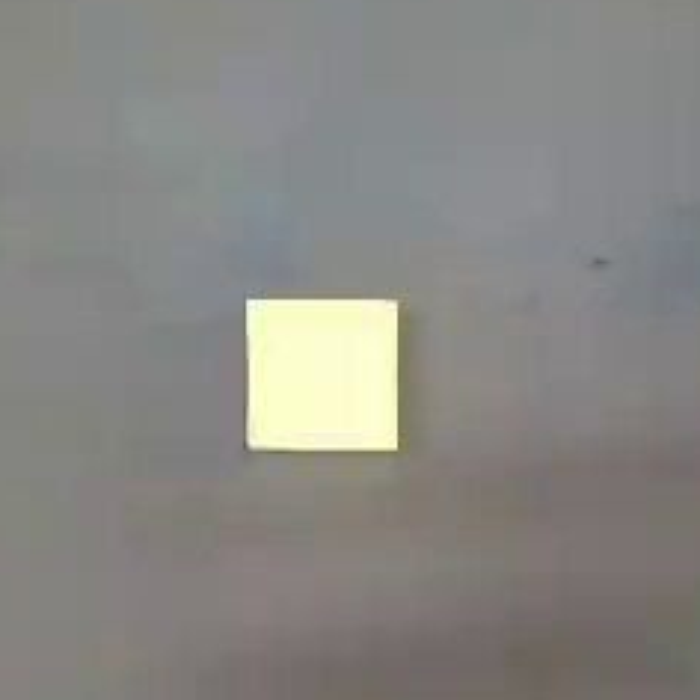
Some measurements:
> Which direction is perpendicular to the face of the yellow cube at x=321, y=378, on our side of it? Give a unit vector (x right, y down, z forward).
(-0.03, 0.02, -1.00)
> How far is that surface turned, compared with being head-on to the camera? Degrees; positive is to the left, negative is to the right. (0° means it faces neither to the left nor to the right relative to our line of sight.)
3
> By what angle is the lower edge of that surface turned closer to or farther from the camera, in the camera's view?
farther by 2°
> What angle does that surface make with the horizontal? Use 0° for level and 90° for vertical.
2°
